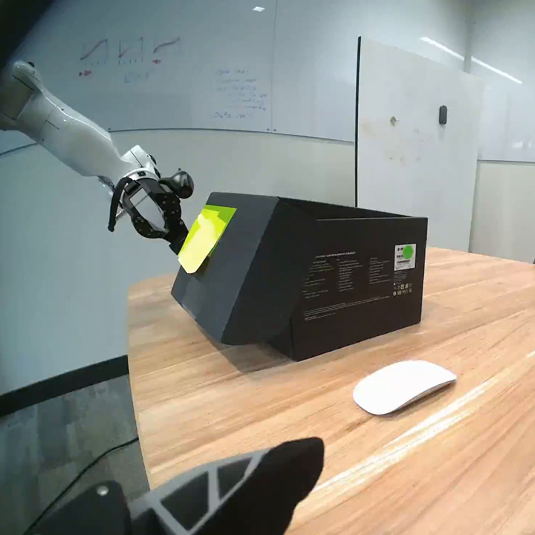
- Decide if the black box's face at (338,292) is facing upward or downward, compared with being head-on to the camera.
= downward
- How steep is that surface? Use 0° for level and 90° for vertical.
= 89 degrees
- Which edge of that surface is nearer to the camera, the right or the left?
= the left edge
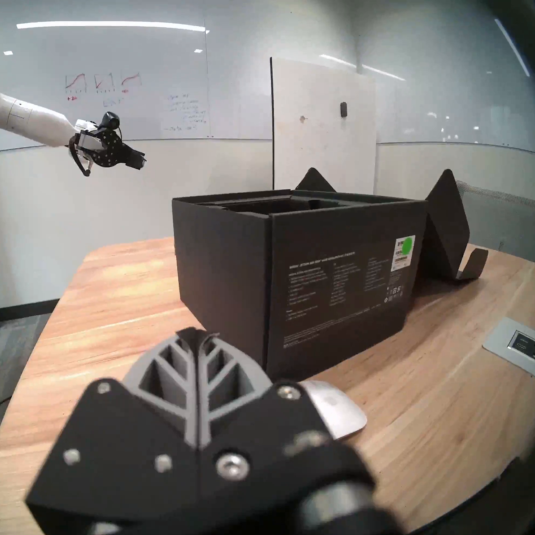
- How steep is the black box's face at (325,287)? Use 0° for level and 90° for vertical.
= 90 degrees
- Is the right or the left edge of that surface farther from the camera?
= the right edge
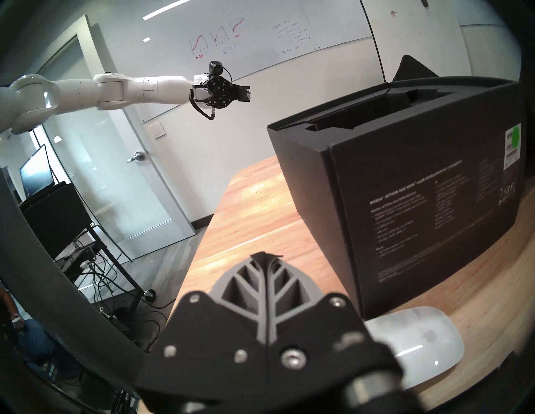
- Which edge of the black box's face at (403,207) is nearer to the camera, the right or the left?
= the left edge
